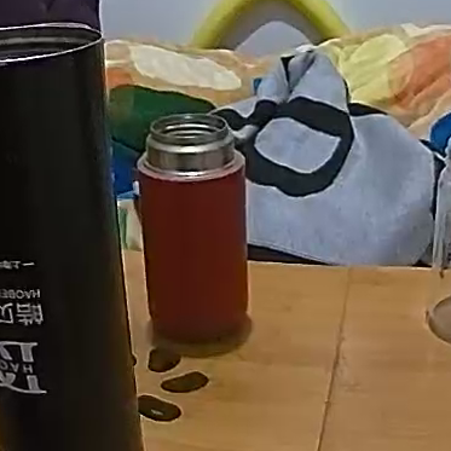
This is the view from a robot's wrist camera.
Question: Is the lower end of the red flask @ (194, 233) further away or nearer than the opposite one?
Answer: Further away

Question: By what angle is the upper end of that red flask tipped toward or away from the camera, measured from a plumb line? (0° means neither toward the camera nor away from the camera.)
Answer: 2° away from the camera

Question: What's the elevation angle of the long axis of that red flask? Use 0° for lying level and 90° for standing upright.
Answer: 88°

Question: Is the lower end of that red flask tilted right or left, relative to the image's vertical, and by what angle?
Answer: 4° right

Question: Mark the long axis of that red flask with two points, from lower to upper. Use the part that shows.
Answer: (201, 352) and (186, 114)

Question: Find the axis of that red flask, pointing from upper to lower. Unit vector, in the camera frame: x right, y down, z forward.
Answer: x=0.04, y=0.92, z=0.40

